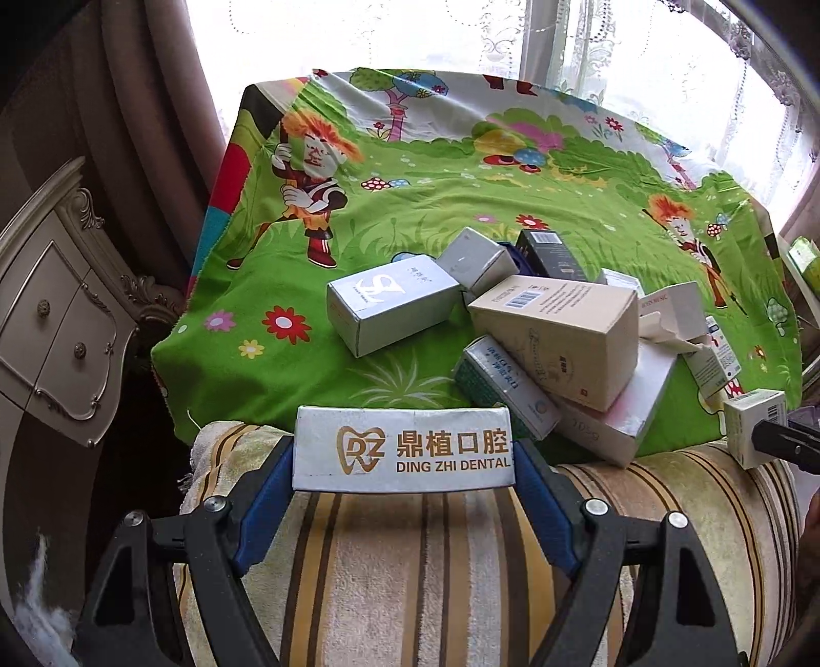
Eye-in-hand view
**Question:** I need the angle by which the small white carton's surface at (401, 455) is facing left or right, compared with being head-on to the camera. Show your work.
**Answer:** Normal (right, down, forward): (0.10, -0.48, -0.87)
Result: 5 degrees right

